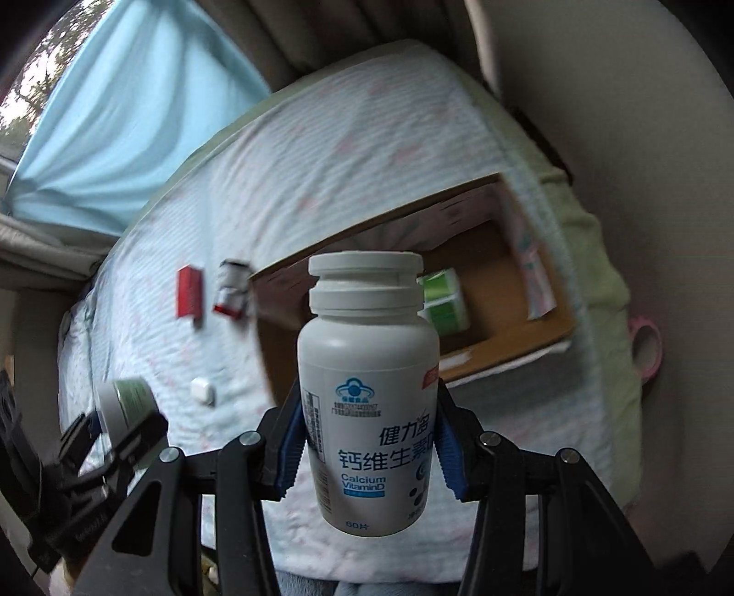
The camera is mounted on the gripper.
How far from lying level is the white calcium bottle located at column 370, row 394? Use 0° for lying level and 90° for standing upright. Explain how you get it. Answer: Ends: upper column 365, row 250; lower column 376, row 536
Axis, lower to upper (right, down, forward): [-0.04, -1.00, 0.04]
Up: [-0.34, -0.18, -0.92]
Result: 9 degrees
